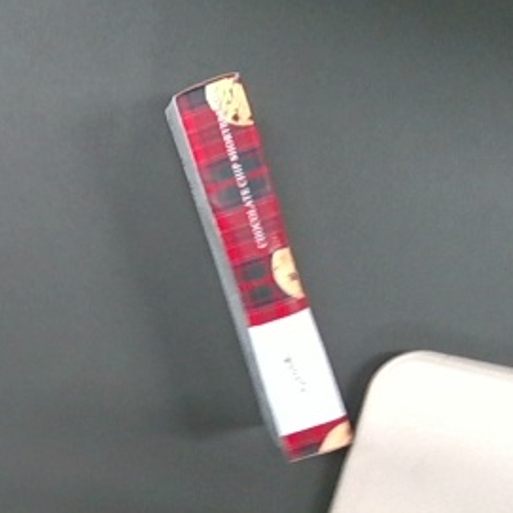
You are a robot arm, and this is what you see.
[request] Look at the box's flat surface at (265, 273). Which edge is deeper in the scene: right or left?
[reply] Right.
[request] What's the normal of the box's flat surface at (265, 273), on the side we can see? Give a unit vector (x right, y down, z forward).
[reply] (0.20, 0.06, -0.98)
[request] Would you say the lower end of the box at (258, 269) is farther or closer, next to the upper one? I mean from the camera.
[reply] Farther.
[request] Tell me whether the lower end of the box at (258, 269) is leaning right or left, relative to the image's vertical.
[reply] Right.
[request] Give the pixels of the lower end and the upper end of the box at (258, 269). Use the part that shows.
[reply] (318, 454) and (198, 84)
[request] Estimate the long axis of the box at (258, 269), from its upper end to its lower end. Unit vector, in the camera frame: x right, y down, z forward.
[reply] (0.31, 0.94, 0.12)
